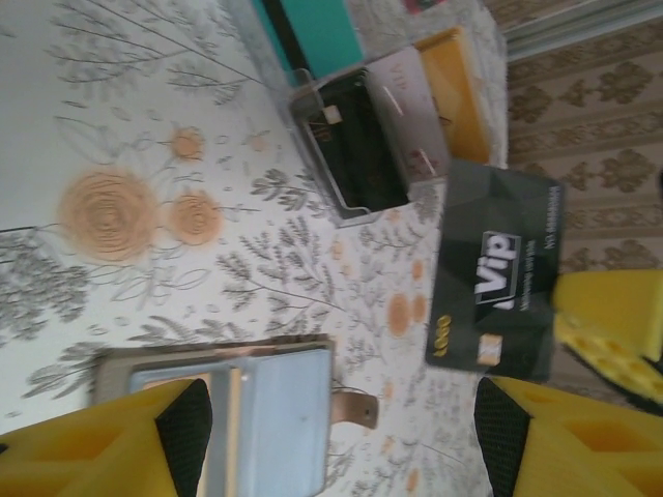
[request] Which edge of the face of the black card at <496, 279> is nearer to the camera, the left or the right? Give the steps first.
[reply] Normal (right, down, forward): (0.11, -0.11, -0.99)
Result: the left edge
